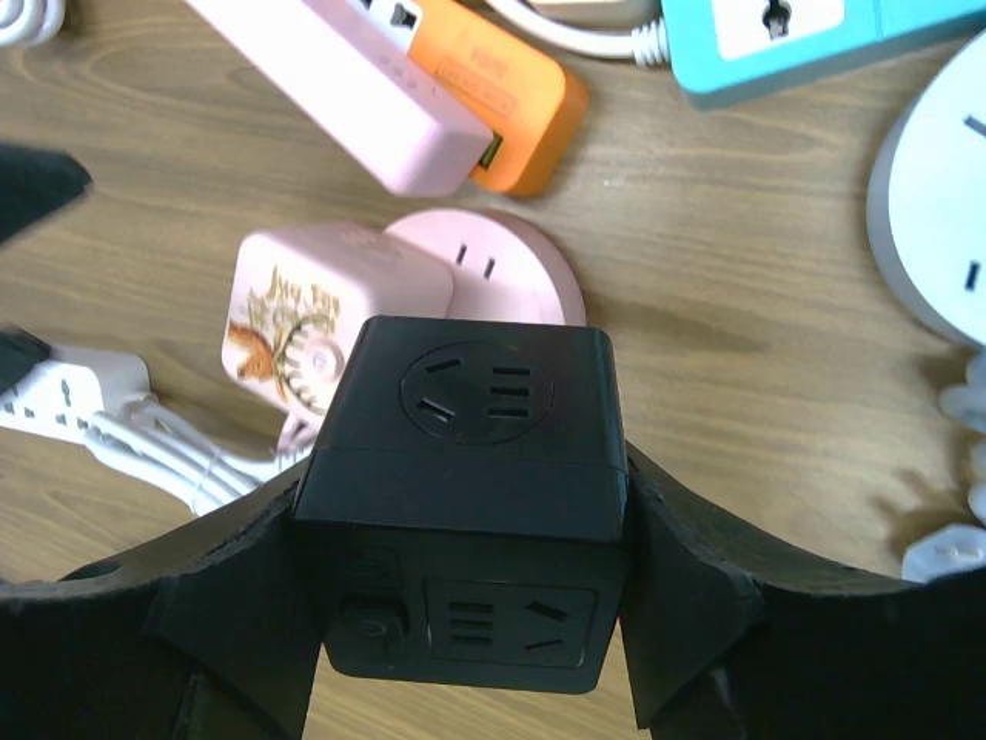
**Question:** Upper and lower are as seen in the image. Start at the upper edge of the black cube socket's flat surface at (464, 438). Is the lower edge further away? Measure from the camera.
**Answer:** No.

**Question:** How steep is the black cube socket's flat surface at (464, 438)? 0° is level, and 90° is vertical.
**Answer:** 65 degrees.

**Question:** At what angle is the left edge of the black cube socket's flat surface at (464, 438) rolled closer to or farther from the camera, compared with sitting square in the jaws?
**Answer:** 1 degree closer.

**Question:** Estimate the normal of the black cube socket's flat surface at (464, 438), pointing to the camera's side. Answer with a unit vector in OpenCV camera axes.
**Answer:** x=0.00, y=-0.74, z=-0.68

